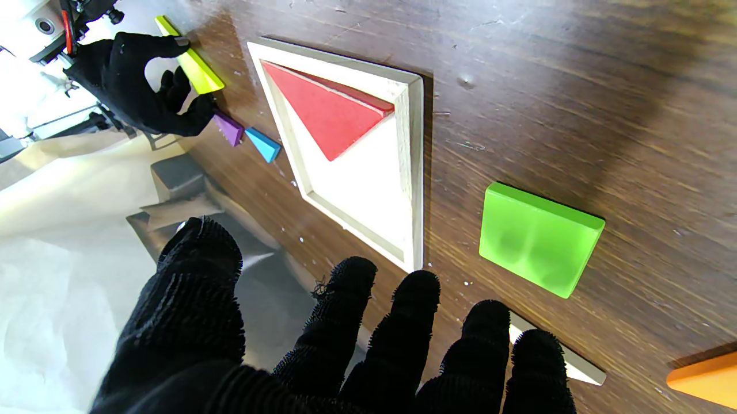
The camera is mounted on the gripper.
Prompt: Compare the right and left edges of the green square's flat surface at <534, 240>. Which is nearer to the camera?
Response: The right edge.

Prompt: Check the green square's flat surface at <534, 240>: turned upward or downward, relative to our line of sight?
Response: Downward.

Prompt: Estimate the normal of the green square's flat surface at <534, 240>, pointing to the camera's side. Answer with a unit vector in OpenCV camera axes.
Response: [-0.71, 0.55, -0.45]

